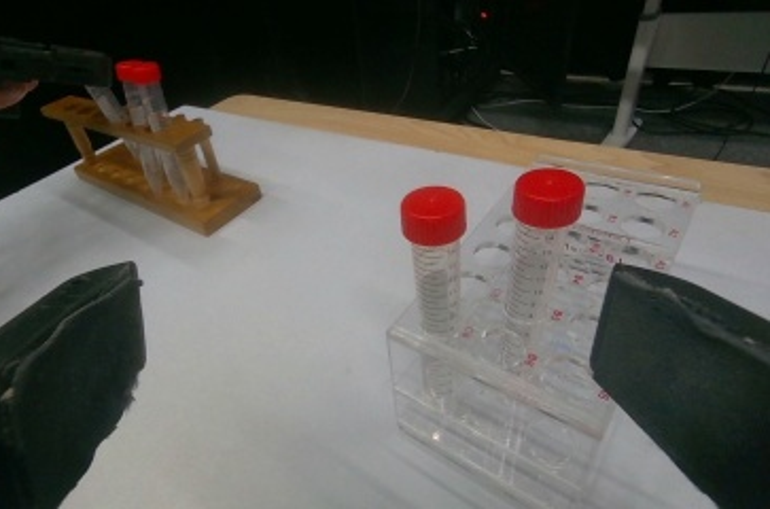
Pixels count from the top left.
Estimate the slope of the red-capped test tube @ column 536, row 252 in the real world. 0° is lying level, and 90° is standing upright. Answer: 87°
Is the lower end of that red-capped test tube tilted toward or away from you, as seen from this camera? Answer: Away from me
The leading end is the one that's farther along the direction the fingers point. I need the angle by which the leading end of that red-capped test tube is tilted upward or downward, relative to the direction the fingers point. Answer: Downward by 66°
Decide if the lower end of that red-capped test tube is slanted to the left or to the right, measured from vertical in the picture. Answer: To the left
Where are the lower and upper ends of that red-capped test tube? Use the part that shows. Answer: column 521, row 334 and column 551, row 167
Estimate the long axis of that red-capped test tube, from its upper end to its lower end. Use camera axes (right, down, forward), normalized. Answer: [0.08, 0.73, 0.67]
